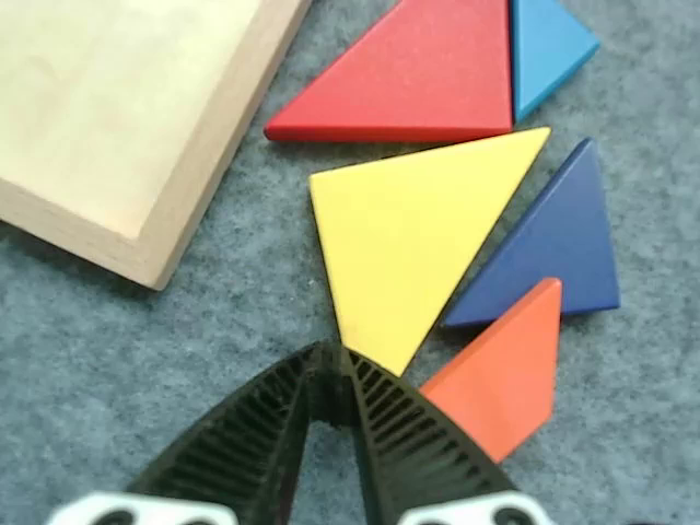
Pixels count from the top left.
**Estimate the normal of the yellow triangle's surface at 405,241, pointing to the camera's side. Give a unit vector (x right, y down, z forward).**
(0.01, -0.11, -0.99)

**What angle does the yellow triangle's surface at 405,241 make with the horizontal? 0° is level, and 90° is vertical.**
1 degree

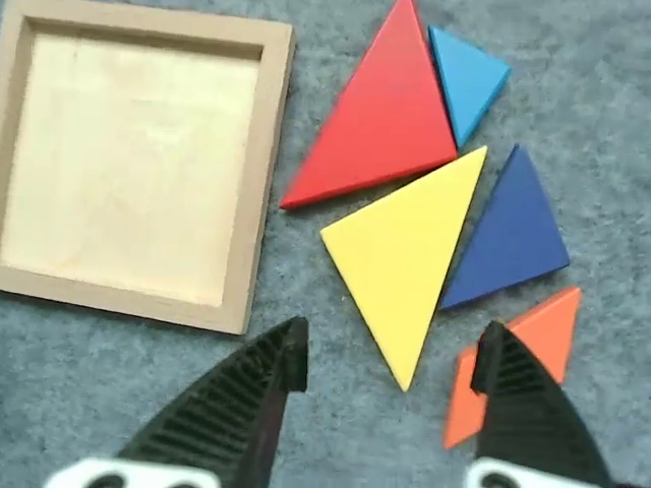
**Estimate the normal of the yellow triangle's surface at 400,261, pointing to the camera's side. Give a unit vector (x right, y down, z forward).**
(-0.18, 0.01, -0.98)

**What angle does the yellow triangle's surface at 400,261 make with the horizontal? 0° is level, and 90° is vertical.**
3 degrees

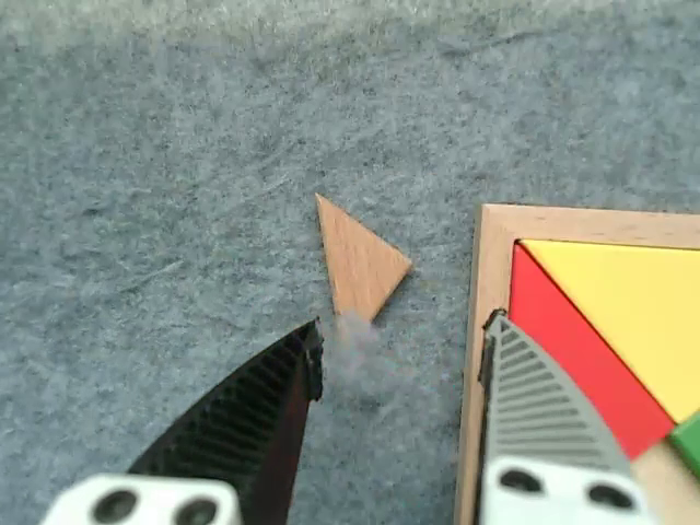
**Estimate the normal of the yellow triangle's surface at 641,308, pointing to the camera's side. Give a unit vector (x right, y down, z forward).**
(-0.05, 0.04, -1.00)

